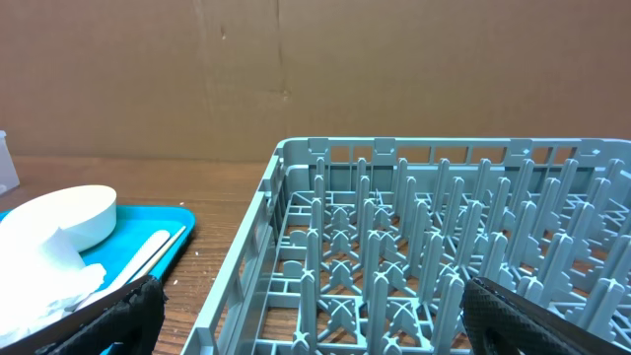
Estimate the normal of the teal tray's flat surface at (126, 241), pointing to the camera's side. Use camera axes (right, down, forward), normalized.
x=-0.05, y=-0.89, z=-0.46
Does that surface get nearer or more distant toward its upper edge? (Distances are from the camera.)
More distant
